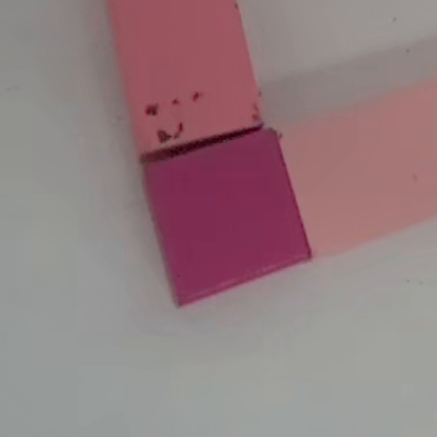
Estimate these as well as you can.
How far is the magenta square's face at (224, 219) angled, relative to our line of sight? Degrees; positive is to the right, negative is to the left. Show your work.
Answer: Normal (right, down, forward): (0.10, -0.12, -0.99)
Result: 6
